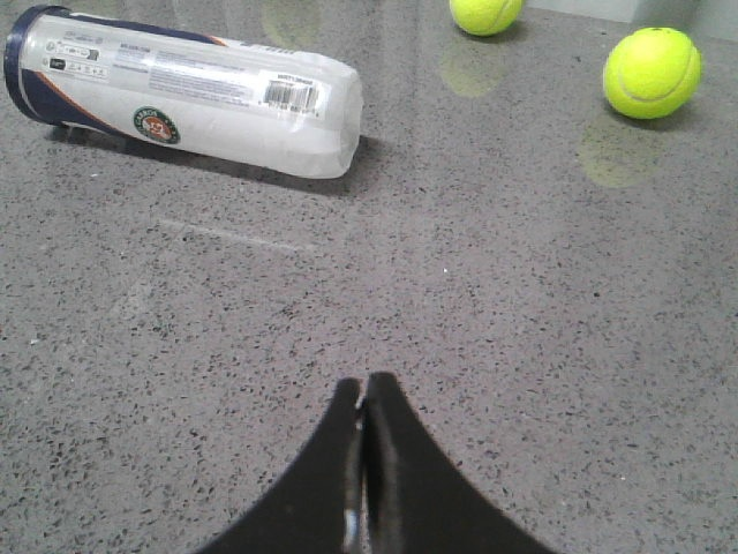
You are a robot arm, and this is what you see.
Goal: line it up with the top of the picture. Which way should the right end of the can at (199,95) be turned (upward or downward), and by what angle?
Turn it up by 11°.
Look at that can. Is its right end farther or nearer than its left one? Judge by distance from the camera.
Nearer.
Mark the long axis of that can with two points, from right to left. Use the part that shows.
(360,128) and (4,57)
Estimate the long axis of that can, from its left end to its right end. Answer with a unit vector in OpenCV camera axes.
(0.97, 0.22, -0.12)
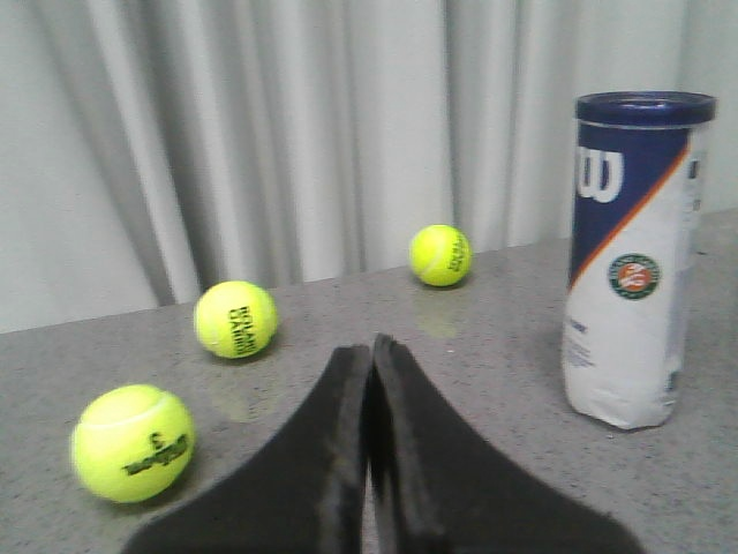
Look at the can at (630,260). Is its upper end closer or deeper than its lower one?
Closer.
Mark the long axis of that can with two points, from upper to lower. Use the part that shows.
(645,91) and (616,427)
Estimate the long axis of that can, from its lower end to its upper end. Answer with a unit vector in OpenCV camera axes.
(-0.08, -0.91, -0.40)
